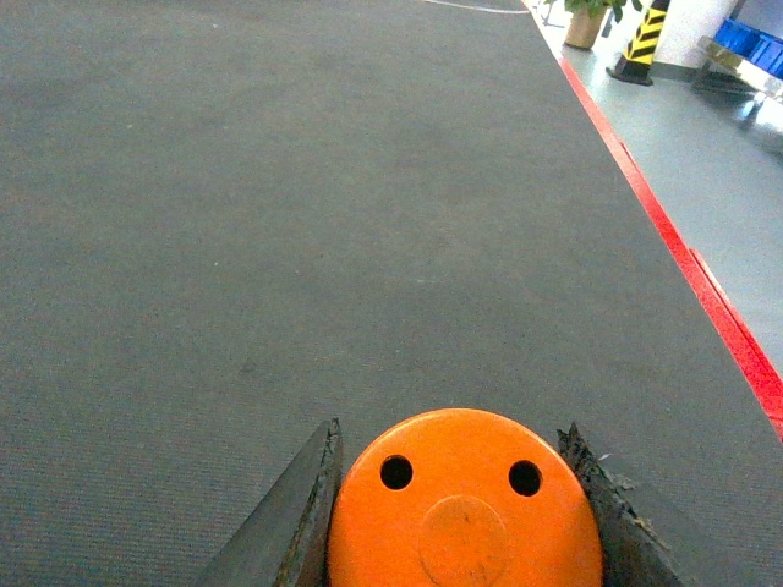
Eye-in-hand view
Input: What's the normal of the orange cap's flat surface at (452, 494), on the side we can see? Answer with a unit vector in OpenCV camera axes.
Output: [-0.10, -0.59, -0.80]
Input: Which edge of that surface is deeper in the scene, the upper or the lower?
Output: upper
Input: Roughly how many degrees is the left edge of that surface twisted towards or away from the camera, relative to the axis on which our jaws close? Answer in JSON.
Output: {"direction": "away", "degrees": 5}
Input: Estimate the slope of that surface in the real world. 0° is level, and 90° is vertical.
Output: 18 deg
